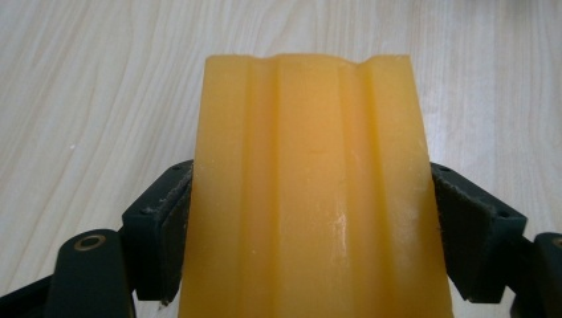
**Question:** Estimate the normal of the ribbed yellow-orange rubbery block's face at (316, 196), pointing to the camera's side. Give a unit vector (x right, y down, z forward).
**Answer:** [-0.01, -0.29, -0.96]

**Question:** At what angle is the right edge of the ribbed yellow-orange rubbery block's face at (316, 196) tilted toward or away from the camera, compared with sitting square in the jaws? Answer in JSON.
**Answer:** {"direction": "toward", "degrees": 1}

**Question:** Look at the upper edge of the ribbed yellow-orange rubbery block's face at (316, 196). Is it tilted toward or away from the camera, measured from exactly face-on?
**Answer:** away

